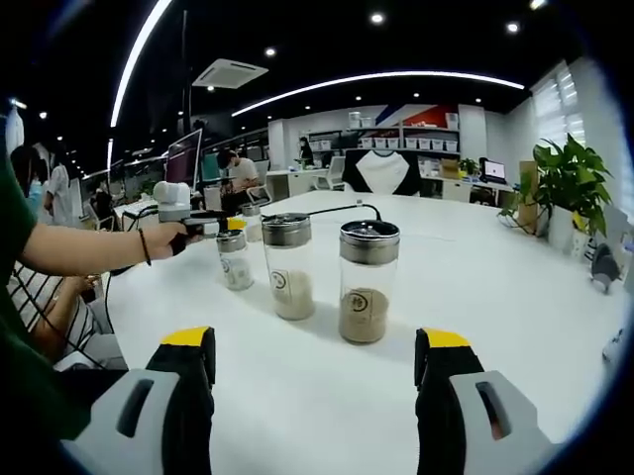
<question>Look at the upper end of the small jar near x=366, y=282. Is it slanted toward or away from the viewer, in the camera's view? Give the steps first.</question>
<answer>Ends: upper x=369, y=220; lower x=360, y=342
Axis, lower to upper (right, down, forward): (-0.05, -0.94, -0.34)
Result: toward the viewer</answer>
